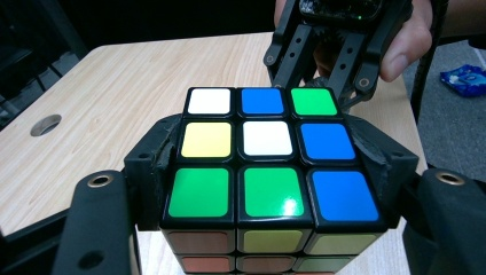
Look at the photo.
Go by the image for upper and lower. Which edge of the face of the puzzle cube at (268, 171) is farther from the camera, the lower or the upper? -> the upper edge
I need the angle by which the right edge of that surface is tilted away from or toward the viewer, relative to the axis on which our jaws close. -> 0°
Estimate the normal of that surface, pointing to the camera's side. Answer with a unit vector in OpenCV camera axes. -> (0.00, -0.64, -0.77)
